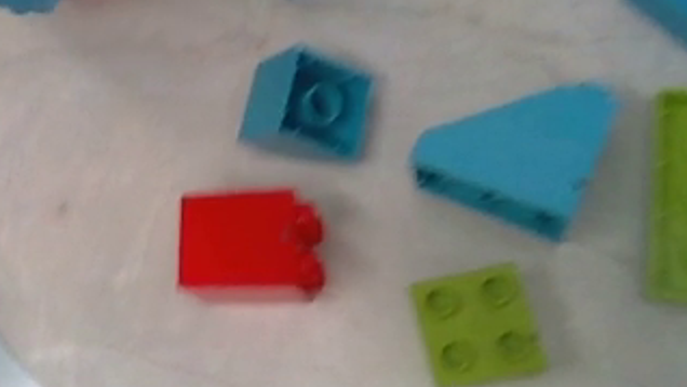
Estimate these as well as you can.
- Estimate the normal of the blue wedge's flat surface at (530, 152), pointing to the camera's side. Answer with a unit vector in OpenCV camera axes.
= [-0.14, -0.28, -0.95]
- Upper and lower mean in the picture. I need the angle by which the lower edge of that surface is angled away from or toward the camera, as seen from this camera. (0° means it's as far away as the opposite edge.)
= 19° toward
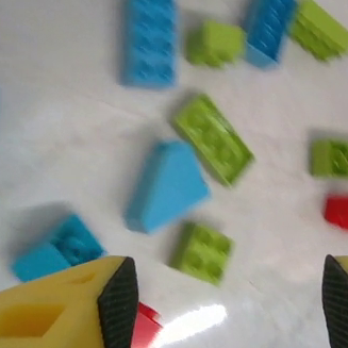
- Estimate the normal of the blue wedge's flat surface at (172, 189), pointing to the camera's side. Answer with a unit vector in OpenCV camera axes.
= [0.44, -0.04, -0.90]
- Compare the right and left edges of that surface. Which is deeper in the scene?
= Right
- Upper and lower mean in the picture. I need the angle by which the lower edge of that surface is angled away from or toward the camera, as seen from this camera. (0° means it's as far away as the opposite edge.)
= 0°
